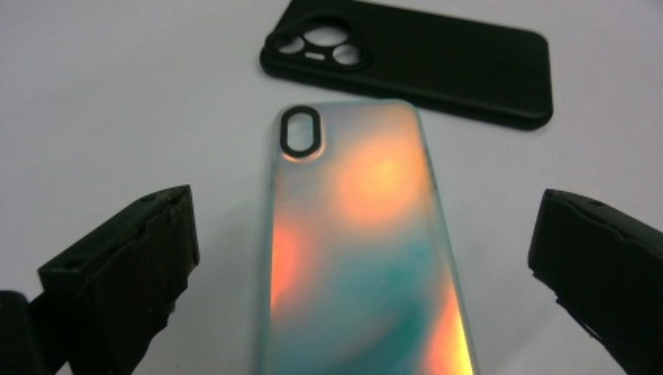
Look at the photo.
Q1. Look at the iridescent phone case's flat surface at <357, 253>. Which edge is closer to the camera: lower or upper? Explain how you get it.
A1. Normal (right, down, forward): (0.02, -0.50, -0.87)
Result: the lower edge

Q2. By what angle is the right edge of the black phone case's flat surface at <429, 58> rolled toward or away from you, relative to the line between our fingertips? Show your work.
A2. Normal (right, down, forward): (0.02, -0.49, -0.87)
Line between the fingertips: (1.00, 0.00, 0.00)
Result: 1 deg away from me

